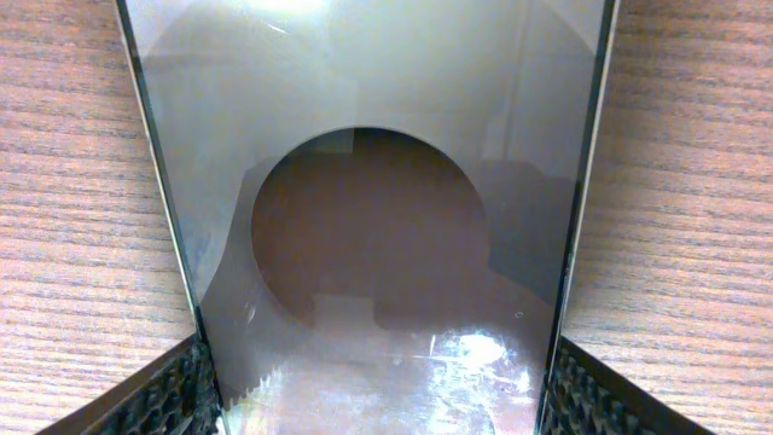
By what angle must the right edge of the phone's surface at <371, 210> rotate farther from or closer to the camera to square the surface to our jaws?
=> Turn it 1 degree closer to the camera
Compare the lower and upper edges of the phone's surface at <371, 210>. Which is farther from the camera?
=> Lower
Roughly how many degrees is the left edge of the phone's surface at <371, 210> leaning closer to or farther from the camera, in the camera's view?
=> 2 degrees farther
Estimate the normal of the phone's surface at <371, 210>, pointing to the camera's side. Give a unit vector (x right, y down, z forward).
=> (0.00, 0.36, -0.93)
